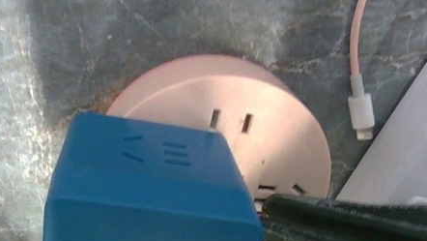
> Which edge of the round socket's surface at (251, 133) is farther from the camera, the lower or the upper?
lower
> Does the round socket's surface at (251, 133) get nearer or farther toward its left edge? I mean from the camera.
nearer
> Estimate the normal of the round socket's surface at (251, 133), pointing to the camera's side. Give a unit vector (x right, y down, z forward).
x=0.17, y=0.37, z=-0.92
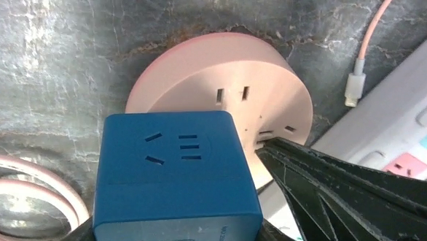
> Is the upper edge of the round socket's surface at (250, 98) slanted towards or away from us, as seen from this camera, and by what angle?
35° towards
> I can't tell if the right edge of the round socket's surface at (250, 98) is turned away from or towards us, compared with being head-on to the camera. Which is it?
away
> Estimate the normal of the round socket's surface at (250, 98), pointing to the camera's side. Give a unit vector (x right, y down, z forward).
x=0.27, y=0.58, z=-0.77
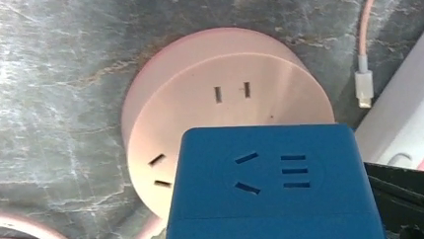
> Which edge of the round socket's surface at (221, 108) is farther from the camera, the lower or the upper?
lower
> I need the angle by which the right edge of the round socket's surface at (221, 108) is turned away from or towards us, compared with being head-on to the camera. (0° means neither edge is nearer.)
14° away
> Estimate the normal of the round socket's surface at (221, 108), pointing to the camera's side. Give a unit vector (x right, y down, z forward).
x=0.21, y=0.48, z=-0.85
